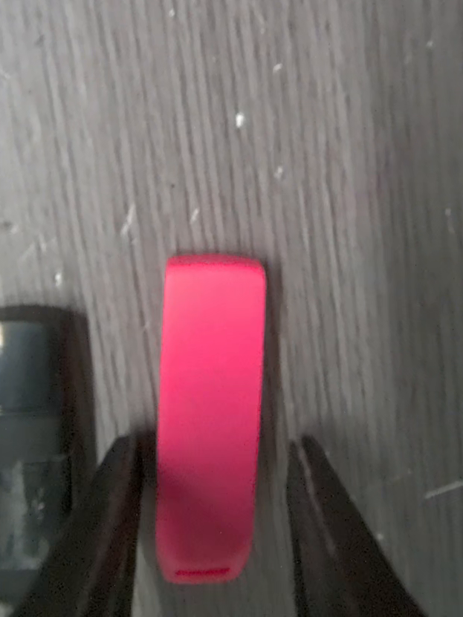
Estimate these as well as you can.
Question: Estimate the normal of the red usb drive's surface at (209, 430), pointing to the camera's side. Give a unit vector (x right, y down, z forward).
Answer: (0.07, 0.35, -0.93)

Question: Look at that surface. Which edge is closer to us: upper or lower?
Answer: The upper edge.

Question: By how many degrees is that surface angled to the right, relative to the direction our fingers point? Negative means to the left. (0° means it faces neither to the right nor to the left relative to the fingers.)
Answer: 4

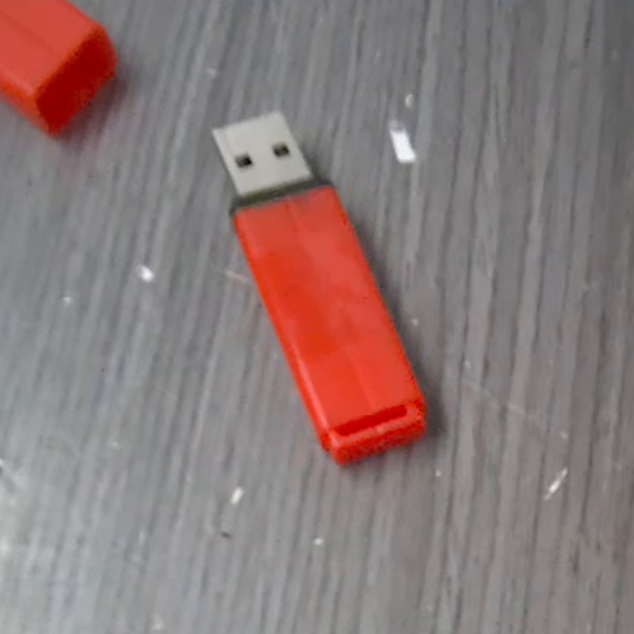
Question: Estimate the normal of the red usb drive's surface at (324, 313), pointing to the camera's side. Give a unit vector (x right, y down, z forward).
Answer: (-0.12, -0.54, -0.83)

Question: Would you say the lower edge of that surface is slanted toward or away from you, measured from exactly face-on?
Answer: Toward me.

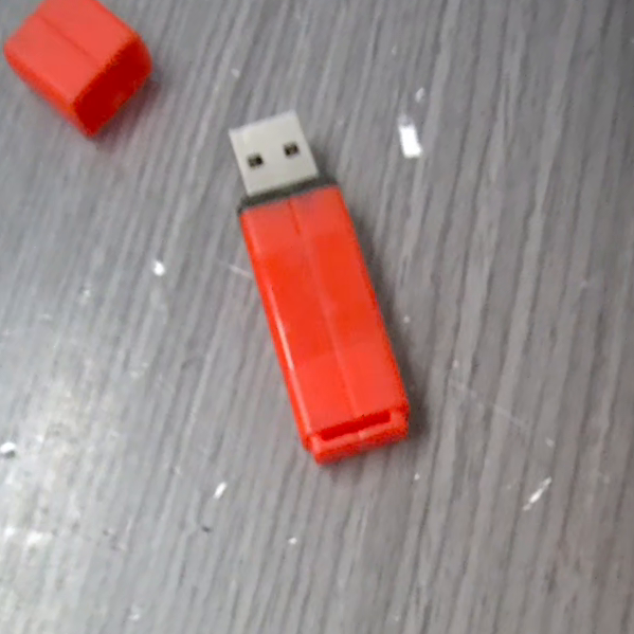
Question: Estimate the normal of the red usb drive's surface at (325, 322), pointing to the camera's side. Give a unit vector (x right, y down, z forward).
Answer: (-0.10, -0.47, -0.88)

